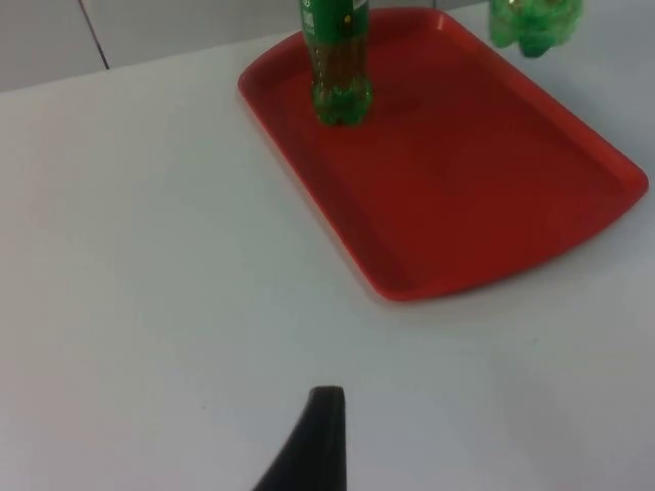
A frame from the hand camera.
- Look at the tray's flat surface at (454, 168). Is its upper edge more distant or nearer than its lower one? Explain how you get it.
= Normal (right, down, forward): (-0.07, -0.65, -0.75)
Result: more distant
